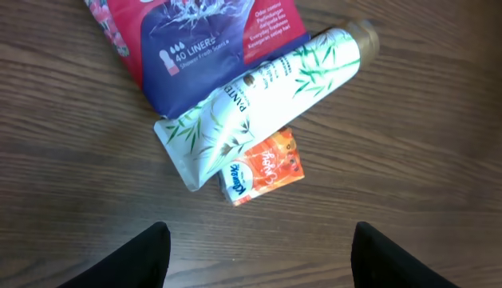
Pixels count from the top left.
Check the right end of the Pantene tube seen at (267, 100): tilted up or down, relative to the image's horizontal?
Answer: up
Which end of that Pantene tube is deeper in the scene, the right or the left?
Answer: the right end
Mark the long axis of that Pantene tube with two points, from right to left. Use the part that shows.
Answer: (375, 31) and (170, 162)
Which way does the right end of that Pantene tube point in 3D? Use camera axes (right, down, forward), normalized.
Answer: (0.82, -0.55, 0.19)
